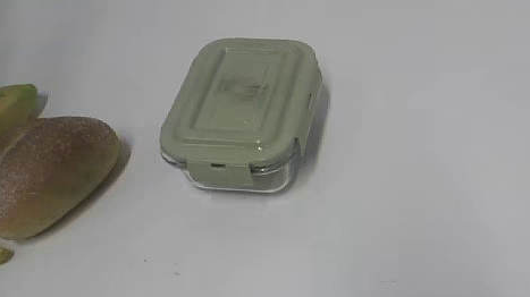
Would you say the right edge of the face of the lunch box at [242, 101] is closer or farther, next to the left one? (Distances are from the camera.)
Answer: Closer
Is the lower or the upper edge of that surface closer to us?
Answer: The lower edge
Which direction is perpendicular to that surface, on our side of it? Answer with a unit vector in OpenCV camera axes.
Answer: x=-0.18, y=-0.70, z=-0.69
